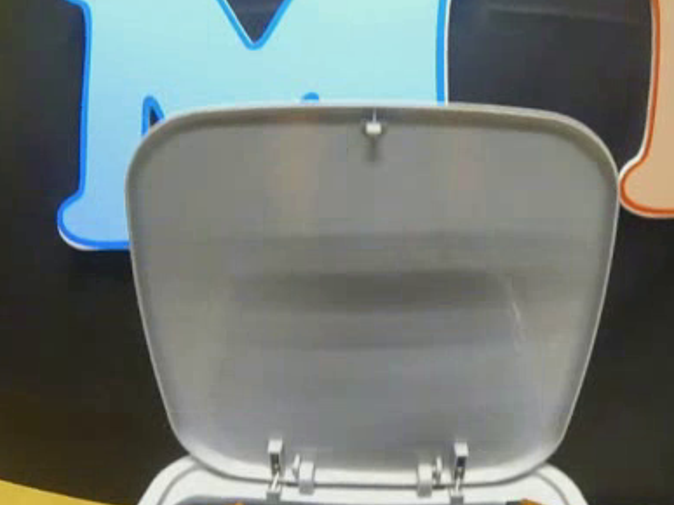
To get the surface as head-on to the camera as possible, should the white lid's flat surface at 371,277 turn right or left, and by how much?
turn it 1° right
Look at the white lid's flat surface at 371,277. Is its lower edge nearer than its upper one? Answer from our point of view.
nope
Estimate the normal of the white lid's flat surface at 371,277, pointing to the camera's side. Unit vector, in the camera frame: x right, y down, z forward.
[-0.07, 0.36, -0.93]
